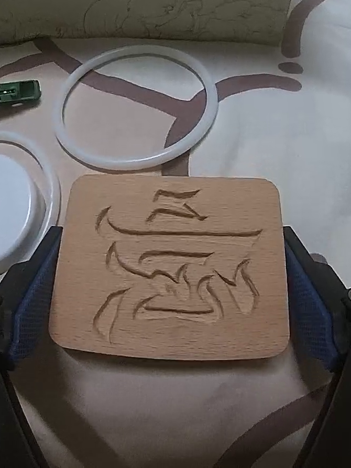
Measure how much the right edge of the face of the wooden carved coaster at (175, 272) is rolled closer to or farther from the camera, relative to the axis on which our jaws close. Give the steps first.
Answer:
Normal (right, down, forward): [-0.04, -0.34, -0.94]
Line between the fingertips: [1.00, 0.00, 0.02]
Result: Closer by 3 degrees.
